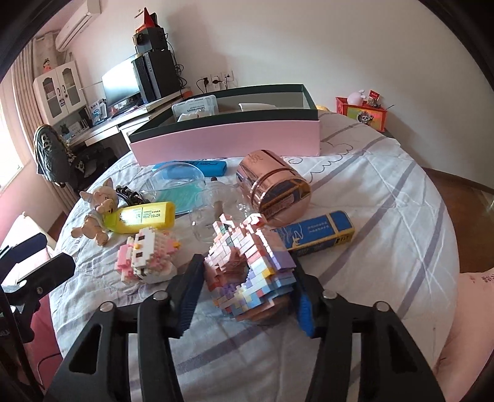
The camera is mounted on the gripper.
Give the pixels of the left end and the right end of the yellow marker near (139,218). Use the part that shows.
(103,225) and (175,211)
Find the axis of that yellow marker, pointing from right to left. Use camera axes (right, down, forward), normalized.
[-0.95, 0.15, 0.28]
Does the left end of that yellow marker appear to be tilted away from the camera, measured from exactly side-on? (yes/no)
yes
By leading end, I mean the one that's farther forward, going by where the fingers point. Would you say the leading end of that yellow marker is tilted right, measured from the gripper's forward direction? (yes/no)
no
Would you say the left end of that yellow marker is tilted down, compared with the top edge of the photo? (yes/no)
yes
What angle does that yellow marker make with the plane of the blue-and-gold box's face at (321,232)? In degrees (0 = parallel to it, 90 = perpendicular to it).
10 deg
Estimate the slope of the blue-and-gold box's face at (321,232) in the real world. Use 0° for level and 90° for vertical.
3 deg
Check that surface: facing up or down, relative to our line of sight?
up
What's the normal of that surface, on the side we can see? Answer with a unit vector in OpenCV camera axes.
[-0.14, -0.70, -0.70]
